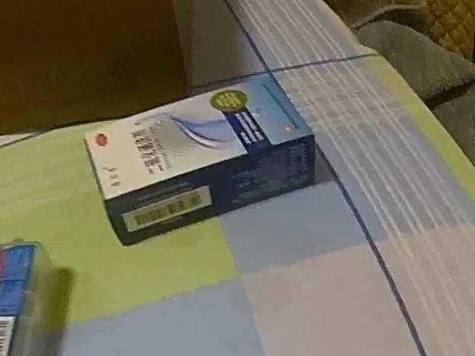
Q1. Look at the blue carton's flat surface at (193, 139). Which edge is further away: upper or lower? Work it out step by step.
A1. Normal (right, down, forward): [-0.08, -0.71, -0.70]
Result: the upper edge

